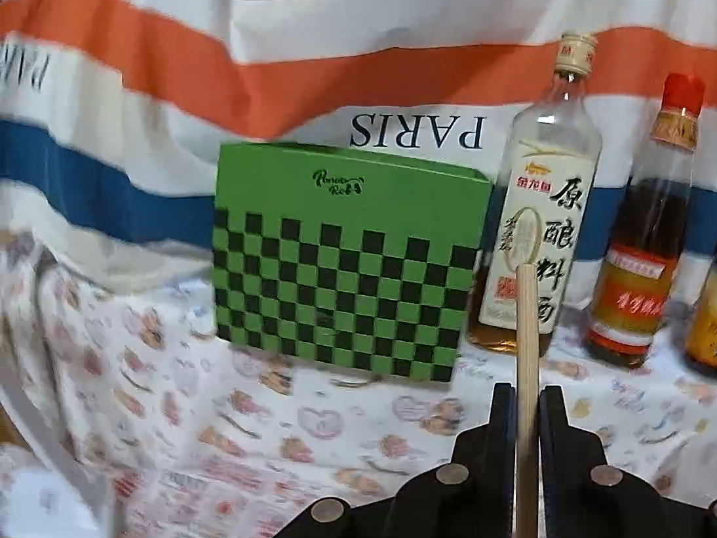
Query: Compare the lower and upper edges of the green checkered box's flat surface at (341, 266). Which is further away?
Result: The lower edge
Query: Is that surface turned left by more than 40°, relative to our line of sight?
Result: No
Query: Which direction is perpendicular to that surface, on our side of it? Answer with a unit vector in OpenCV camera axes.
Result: [-0.22, 0.30, -0.93]
